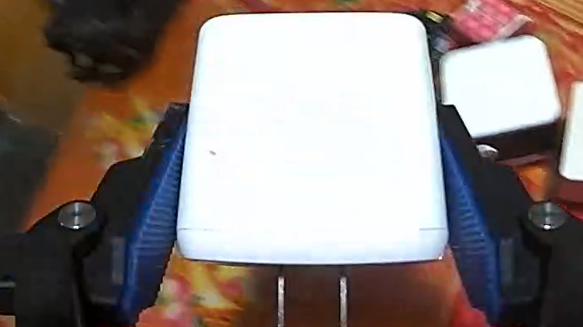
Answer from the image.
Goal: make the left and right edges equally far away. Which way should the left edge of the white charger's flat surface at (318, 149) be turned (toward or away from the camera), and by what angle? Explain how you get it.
Normal (right, down, forward): (-0.08, -0.31, -0.95)
Result: turn it toward the camera by 2 degrees
